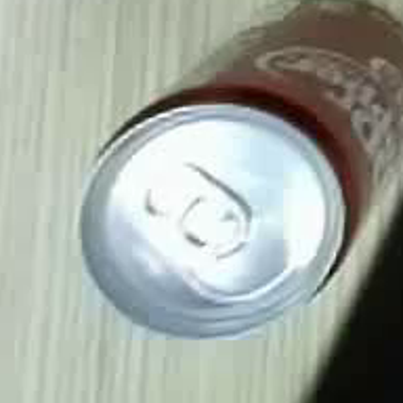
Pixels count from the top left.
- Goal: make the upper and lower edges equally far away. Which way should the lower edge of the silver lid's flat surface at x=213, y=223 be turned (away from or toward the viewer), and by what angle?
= turn it 20 degrees toward the viewer
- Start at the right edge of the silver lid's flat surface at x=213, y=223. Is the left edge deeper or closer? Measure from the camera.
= deeper
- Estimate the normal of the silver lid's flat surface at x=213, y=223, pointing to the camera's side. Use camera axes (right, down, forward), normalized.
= [-0.31, 0.31, -0.90]
